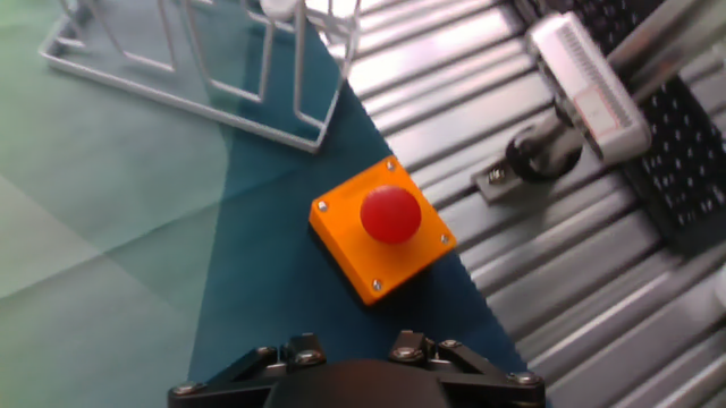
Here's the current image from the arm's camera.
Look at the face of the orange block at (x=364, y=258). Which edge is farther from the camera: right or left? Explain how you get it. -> Normal (right, down, forward): (0.14, -0.33, -0.93)
Result: the right edge
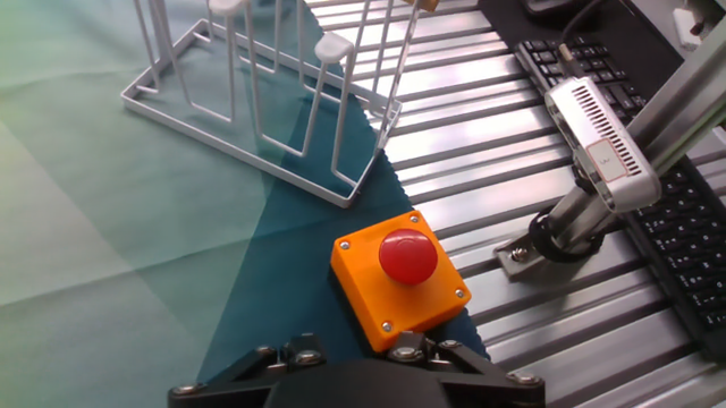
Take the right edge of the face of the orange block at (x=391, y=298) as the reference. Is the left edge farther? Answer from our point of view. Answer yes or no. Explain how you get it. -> Normal (right, down, forward): (0.13, -0.52, -0.84)
Result: no
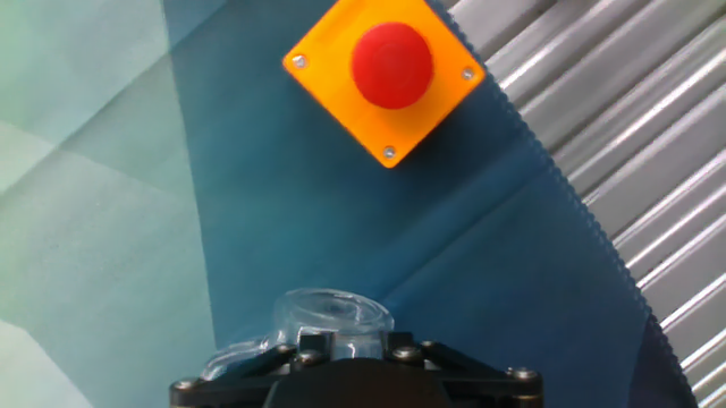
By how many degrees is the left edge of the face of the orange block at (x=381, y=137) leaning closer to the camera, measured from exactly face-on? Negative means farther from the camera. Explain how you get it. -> Normal (right, down, forward): (0.10, 0.21, -0.97)
Result: 8
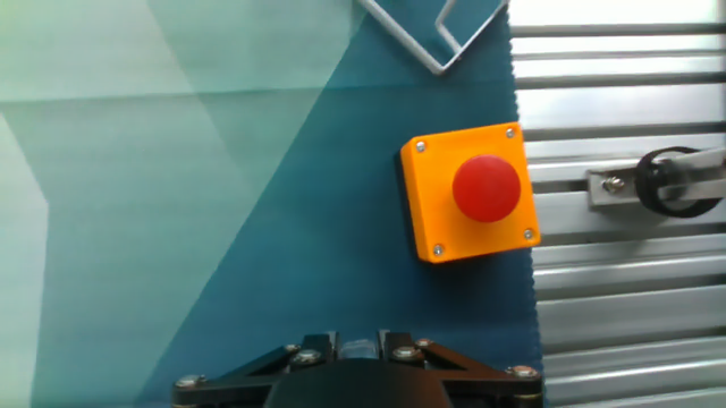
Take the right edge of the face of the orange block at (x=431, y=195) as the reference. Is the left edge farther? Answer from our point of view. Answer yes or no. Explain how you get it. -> Normal (right, down, forward): (0.09, -0.05, -0.99)
Result: no
